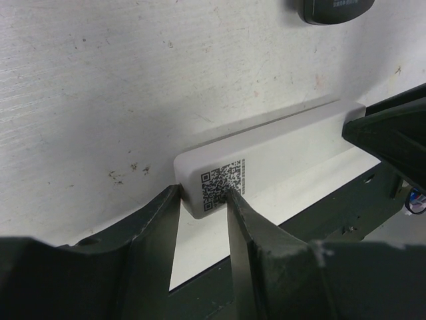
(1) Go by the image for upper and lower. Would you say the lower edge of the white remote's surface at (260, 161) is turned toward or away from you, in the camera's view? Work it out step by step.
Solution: Normal (right, down, forward): (0.50, 0.41, -0.76)
Result: Away.
